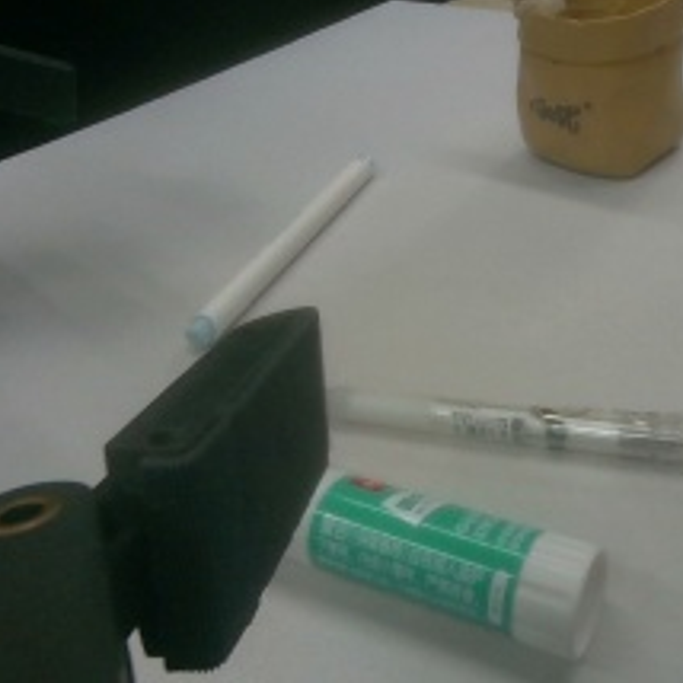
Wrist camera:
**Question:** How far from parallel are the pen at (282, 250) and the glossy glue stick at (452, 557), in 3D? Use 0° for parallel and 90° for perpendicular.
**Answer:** 84 degrees

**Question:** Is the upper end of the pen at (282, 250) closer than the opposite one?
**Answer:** No

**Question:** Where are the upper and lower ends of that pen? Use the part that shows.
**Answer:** (370, 162) and (190, 344)

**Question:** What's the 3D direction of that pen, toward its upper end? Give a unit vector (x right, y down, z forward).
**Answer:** x=0.47, y=-0.65, z=0.60

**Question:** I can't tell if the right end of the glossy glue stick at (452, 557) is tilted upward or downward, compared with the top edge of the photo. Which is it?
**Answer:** Down

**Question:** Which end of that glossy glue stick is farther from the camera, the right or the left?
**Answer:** Left

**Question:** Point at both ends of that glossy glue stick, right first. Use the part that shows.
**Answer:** (599, 609) and (308, 506)

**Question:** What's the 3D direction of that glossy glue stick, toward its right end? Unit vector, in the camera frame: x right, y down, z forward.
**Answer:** x=0.78, y=0.19, z=-0.59

